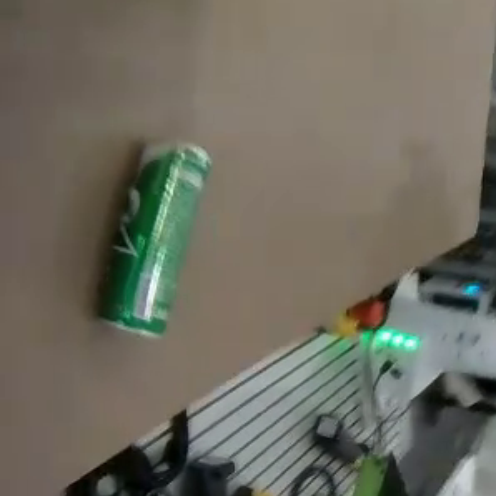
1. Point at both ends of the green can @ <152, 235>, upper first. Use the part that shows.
<179, 141> and <130, 330>
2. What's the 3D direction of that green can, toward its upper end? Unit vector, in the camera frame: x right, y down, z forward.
[0.24, -0.96, 0.14]
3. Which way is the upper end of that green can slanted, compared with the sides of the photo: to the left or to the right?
Right.
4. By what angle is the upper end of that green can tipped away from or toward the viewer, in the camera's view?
7° away.
